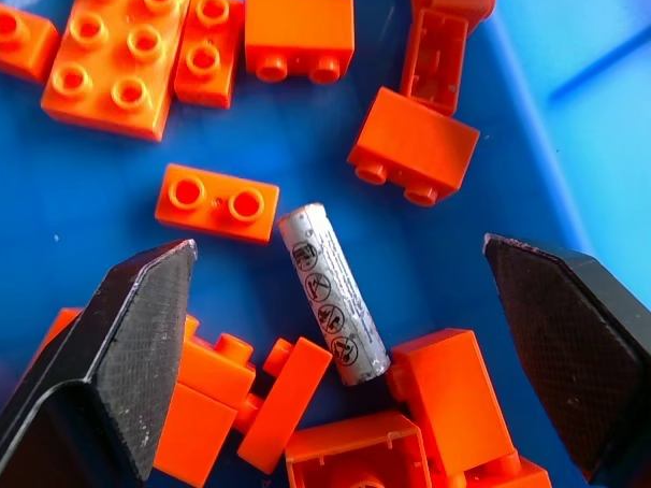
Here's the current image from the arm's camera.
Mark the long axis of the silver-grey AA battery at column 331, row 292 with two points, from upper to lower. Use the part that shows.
column 295, row 210 and column 369, row 379
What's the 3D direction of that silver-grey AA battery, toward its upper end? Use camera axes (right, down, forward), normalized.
x=-0.40, y=-0.92, z=0.00
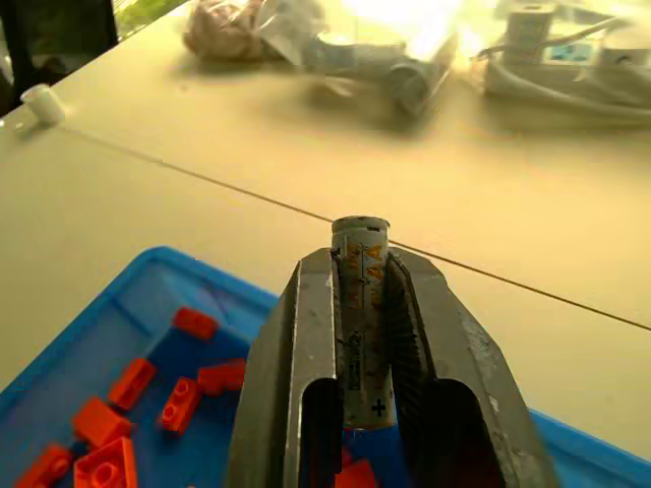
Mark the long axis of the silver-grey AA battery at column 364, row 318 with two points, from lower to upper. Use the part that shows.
column 371, row 429 and column 357, row 216
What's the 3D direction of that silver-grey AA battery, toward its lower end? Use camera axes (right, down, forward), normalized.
x=0.04, y=0.97, z=-0.23
